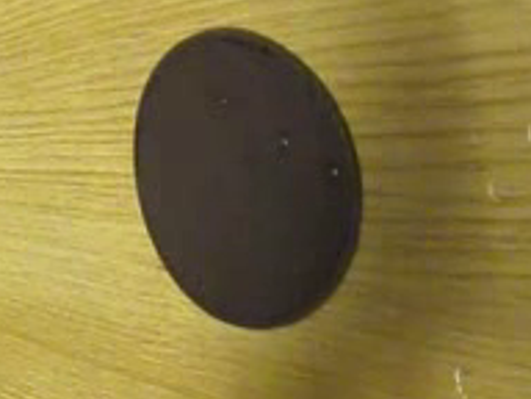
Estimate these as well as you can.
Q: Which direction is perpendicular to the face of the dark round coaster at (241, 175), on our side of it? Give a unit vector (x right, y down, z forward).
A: x=-0.54, y=0.12, z=-0.83
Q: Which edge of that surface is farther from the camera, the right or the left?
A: left
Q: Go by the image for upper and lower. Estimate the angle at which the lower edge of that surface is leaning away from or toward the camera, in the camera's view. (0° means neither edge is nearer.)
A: 7 deg away
